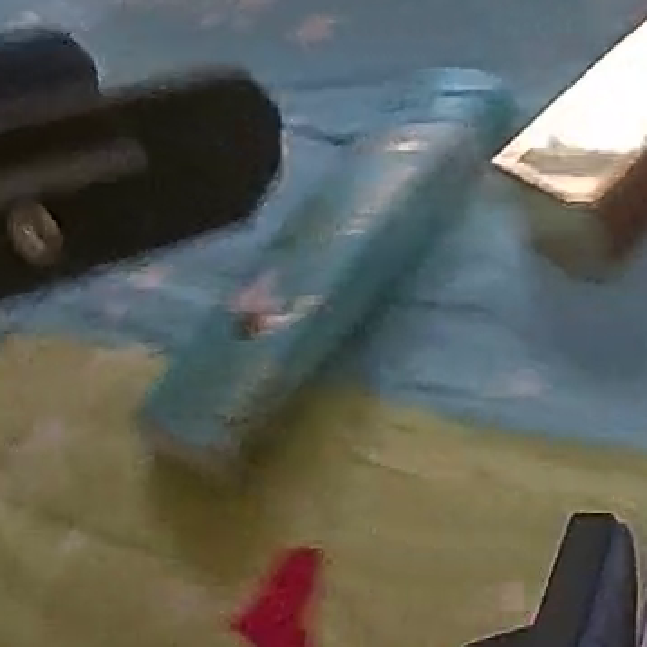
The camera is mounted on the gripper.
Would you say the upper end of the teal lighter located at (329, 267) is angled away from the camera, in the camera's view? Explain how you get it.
Ends: upper (500, 83); lower (166, 458)
Axis, lower to upper (right, down, forward): x=0.64, y=-0.72, z=0.26
Result: yep
